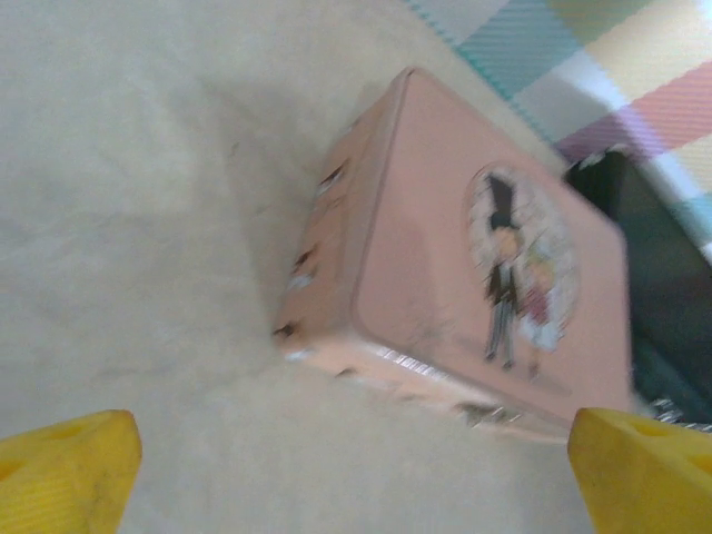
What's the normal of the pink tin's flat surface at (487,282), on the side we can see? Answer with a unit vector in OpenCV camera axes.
(0.55, -0.24, -0.80)
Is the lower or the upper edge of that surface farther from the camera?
The upper edge
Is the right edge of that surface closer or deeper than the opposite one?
Deeper
